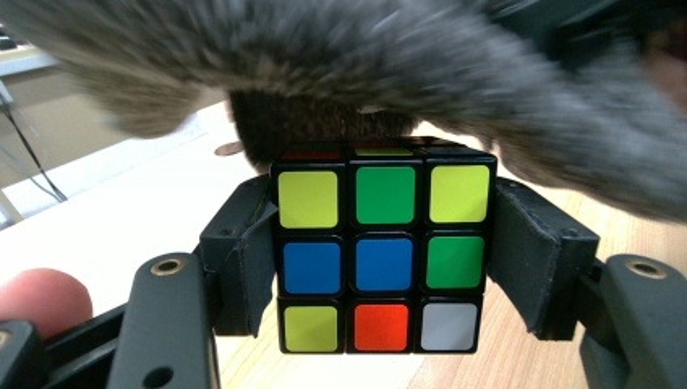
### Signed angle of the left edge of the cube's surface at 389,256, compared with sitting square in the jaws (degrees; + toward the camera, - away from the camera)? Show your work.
Normal (right, down, forward): [-0.01, 0.21, -0.98]
Line between the fingertips: [1.00, 0.00, 0.00]
Result: -1

